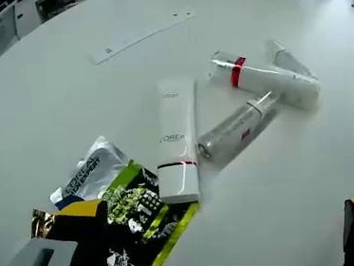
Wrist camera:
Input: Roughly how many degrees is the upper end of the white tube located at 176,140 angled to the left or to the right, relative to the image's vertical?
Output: left by 1°
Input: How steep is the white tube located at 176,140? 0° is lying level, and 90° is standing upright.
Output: 7°
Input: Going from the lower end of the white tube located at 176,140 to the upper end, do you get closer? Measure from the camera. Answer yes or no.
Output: no
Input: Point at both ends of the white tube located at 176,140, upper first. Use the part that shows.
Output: 177,78 and 179,202
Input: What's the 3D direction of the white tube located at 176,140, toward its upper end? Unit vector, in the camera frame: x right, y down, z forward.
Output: [-0.01, -0.76, 0.65]
